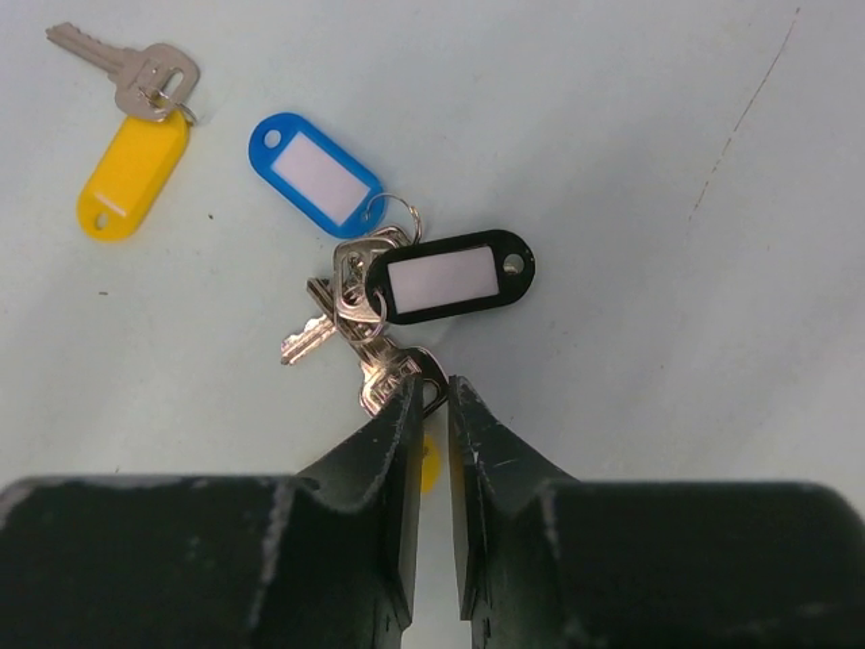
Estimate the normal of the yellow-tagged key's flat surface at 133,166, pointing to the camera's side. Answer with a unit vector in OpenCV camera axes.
(-0.08, -0.03, -1.00)
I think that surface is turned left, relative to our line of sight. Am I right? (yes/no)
Yes.
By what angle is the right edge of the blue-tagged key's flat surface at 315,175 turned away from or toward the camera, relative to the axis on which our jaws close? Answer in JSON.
{"direction": "toward", "degrees": 6}
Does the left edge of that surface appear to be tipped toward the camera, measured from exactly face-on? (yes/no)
No.
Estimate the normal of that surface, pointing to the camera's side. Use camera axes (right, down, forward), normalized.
(-0.13, -0.04, -0.99)
